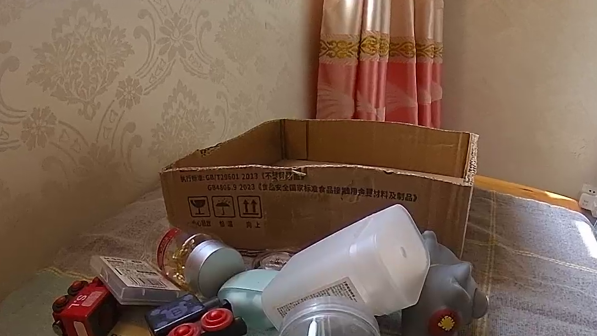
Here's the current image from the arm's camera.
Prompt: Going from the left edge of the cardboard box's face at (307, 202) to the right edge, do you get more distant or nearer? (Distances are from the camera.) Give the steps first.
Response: Normal (right, down, forward): (-0.35, 0.29, -0.89)
Result: nearer

